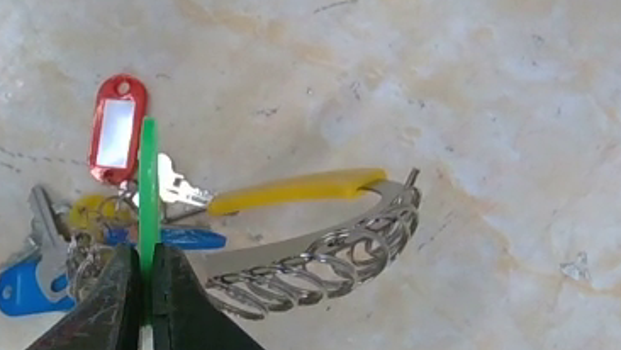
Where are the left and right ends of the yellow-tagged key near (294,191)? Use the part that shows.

(207,205) and (386,175)

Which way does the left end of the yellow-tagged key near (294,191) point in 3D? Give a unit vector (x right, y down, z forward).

(-0.98, 0.17, -0.09)

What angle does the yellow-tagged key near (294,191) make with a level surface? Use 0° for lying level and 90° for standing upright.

1°

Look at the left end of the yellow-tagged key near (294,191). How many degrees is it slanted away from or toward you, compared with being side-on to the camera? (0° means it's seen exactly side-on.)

4° toward me

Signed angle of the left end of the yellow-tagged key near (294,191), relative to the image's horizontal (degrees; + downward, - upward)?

10

